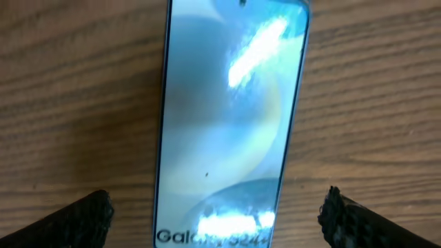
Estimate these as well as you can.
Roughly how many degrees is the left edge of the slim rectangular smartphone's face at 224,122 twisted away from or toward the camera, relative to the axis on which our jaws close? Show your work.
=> Normal (right, down, forward): [0.05, 0.19, -0.98]
Line between the fingertips: [1.00, 0.01, 0.00]
Result: 3° toward
